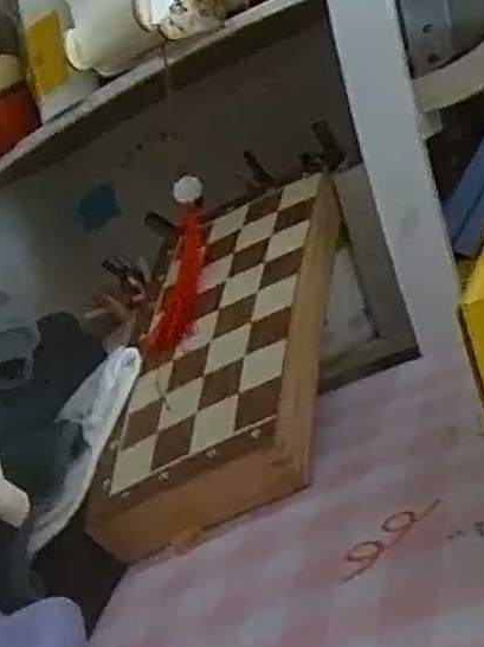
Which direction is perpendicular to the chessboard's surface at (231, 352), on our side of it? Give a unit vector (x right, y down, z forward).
[-0.49, -0.69, -0.54]
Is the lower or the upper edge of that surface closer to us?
Lower
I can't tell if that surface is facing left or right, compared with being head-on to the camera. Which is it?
Left
